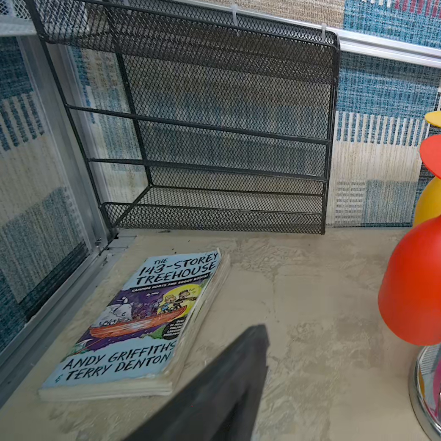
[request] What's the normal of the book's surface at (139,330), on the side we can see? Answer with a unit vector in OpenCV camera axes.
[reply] (-0.21, -0.84, -0.51)
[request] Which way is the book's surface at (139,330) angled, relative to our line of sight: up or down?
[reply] up
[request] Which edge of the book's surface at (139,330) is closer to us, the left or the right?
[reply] right
